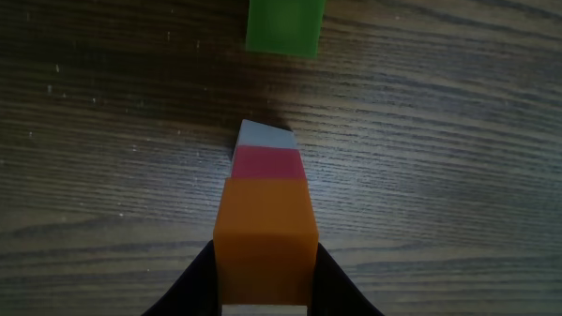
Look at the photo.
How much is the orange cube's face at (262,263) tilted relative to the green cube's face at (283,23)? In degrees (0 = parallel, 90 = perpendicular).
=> 4°.
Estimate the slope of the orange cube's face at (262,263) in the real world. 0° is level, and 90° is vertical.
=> 6°.
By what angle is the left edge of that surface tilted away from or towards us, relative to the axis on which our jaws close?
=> Towards by 3°.
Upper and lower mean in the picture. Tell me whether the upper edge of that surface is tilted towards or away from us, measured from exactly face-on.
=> Towards.
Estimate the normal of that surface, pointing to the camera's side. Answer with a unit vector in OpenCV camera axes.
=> [0.05, 0.32, -0.95]
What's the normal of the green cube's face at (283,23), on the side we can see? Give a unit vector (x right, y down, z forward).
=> [0.01, 0.37, -0.93]
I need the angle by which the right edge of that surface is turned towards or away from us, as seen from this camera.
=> Away by 1°.
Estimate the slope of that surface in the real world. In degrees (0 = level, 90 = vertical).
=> 4°.
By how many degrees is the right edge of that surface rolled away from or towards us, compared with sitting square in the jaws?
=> Away by 1°.
